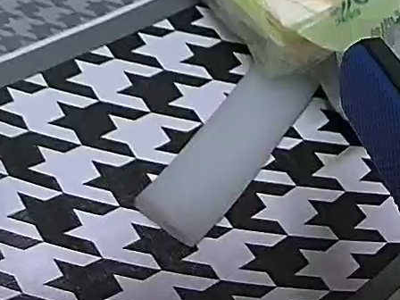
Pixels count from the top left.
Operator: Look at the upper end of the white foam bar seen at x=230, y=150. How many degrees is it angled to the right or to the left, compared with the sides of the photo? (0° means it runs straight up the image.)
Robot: 38 deg right
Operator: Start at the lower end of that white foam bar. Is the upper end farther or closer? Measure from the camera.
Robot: Farther
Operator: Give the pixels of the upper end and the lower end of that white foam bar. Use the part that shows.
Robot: x=292, y=66 and x=163, y=230
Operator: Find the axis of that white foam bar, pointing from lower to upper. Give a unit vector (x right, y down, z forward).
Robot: (0.56, -0.70, 0.44)
